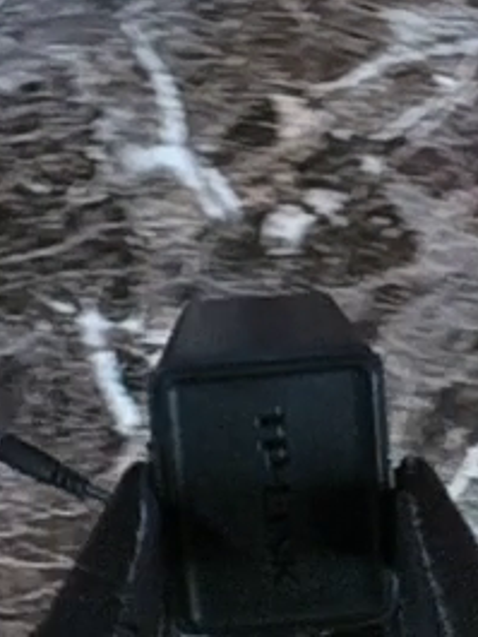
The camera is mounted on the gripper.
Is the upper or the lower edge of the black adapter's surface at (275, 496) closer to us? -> the upper edge
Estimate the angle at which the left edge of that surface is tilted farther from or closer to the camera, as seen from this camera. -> closer to the camera by 4°
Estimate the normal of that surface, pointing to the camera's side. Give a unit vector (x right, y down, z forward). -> [0.01, 0.14, -0.99]
